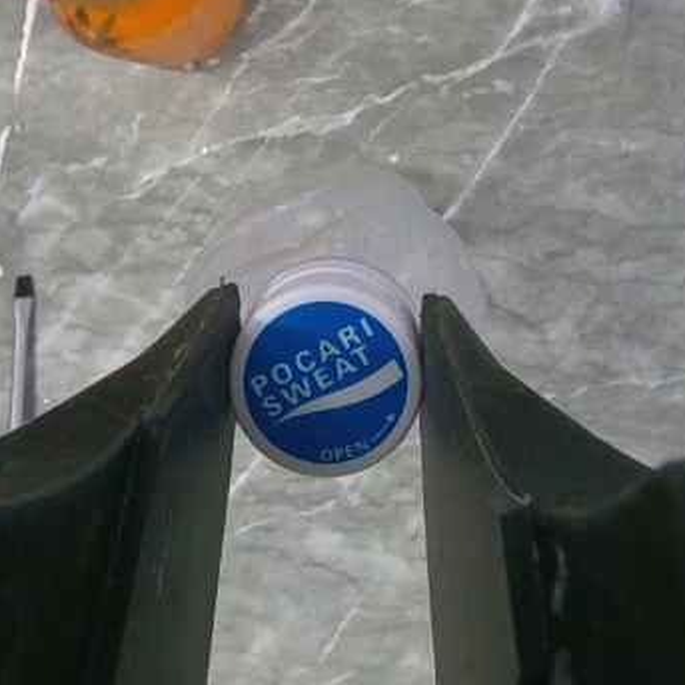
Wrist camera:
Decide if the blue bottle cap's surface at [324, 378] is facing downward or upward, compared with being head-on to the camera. Down.
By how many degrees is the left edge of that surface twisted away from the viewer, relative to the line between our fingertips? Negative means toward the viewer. -1
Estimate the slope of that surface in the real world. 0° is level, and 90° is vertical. 4°.
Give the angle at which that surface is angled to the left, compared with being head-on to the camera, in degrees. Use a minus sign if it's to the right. 2
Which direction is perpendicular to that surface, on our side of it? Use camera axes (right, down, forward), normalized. (-0.02, 0.17, -0.98)
